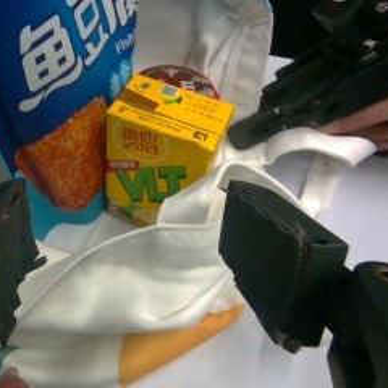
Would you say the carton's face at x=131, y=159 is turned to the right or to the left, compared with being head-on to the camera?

to the left

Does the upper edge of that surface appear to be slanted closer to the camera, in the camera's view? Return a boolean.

true

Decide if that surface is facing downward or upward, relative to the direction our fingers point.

downward

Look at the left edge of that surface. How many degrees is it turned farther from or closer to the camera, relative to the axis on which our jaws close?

farther from the camera by 28°

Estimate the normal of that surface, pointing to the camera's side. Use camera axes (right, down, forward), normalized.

[-0.31, 0.71, -0.63]

